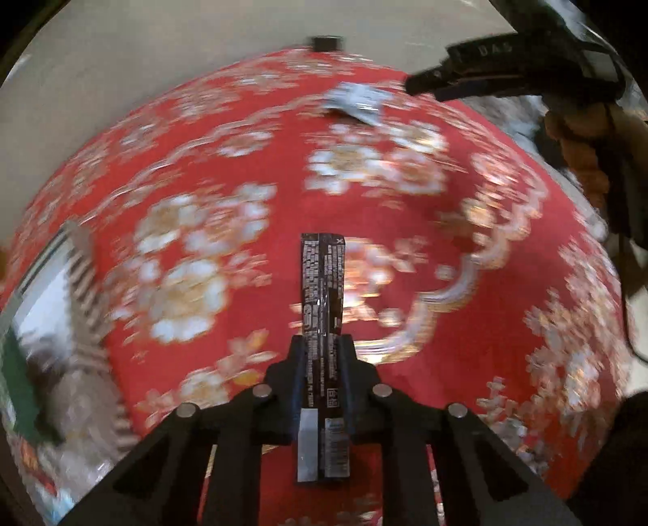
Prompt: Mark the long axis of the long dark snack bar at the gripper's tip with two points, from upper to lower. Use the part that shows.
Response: [320, 233] and [324, 482]

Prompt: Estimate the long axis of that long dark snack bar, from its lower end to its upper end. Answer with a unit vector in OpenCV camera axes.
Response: x=-0.02, y=-0.87, z=0.49

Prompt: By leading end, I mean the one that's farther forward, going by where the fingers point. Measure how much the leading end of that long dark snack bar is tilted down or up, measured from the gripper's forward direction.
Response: up by 49 degrees

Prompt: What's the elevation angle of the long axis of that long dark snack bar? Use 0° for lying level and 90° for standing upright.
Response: 1 degree

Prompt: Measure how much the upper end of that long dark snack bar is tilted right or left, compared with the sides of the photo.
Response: left by 1 degree

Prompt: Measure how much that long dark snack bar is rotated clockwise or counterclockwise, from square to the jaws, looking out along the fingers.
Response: counterclockwise by 1 degree

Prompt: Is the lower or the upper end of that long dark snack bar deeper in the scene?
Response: the upper end

